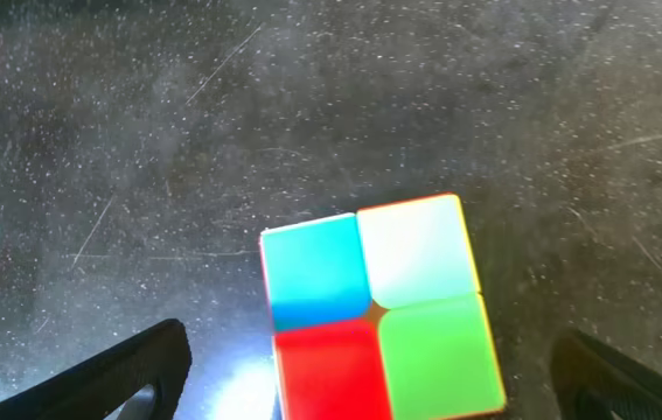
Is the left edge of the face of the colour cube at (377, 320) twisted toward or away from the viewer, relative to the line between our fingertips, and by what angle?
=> 4° away
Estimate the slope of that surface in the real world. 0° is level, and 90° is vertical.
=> 1°
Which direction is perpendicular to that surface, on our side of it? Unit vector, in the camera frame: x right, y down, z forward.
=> x=-0.17, y=-0.22, z=-0.96
